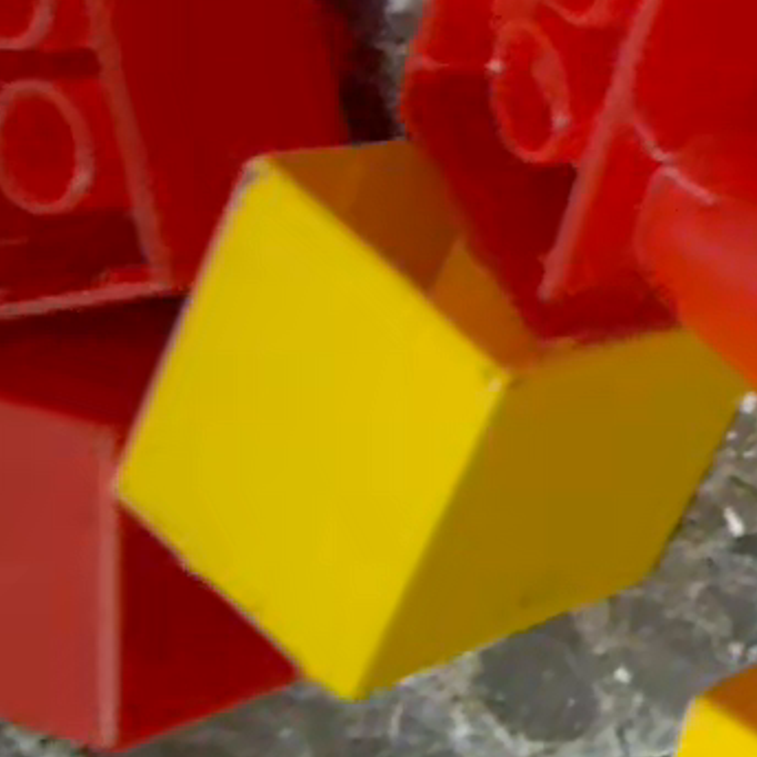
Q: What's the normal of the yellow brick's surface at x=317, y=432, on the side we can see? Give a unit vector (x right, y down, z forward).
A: x=-0.78, y=0.20, z=-0.59
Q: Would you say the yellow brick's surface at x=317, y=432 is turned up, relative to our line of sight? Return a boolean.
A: False
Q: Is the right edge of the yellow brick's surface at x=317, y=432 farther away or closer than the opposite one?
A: Closer
